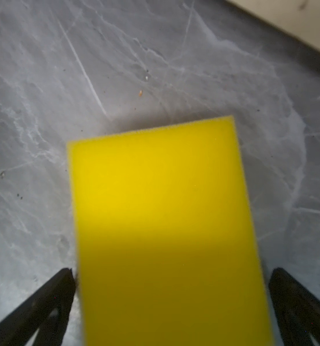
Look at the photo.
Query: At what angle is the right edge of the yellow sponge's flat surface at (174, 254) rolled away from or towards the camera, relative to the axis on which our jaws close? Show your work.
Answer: Normal (right, down, forward): [-0.07, -0.08, -0.99]
Line between the fingertips: [1.00, 0.00, -0.06]
Result: 0°
